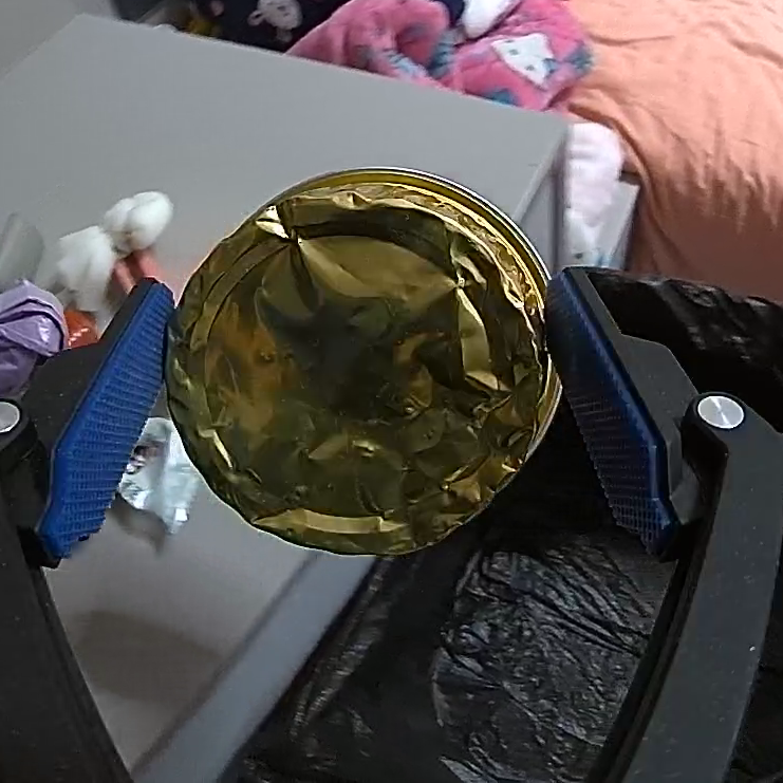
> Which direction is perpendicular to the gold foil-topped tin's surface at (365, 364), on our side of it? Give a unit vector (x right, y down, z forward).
(-0.10, 0.31, -0.95)
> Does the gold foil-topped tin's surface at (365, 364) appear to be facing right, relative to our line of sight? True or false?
false
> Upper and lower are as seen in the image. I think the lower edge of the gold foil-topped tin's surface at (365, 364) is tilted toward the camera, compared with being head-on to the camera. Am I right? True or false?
false
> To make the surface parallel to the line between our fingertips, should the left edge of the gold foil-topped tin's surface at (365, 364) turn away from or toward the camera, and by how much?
turn it toward the camera by 8 deg
